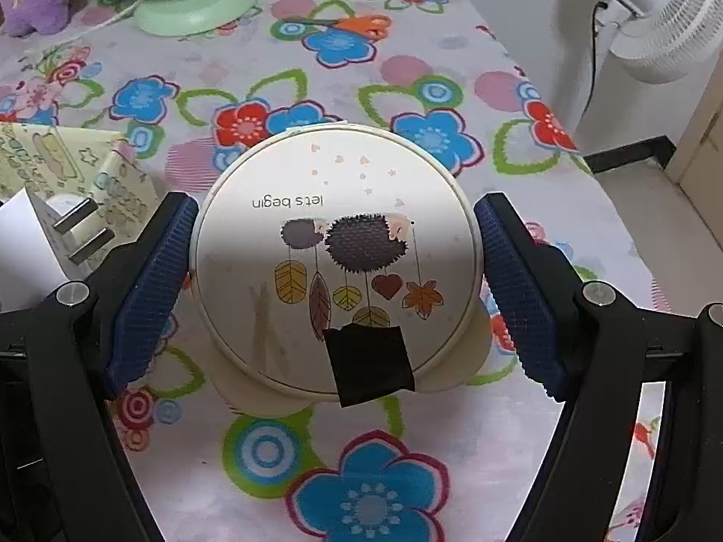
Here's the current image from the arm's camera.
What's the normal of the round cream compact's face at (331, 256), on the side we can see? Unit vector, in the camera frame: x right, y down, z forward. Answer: x=0.04, y=-0.20, z=-0.98
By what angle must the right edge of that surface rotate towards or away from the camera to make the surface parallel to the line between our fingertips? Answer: turn it 1° away from the camera
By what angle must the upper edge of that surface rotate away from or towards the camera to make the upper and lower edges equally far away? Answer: turn it 13° towards the camera
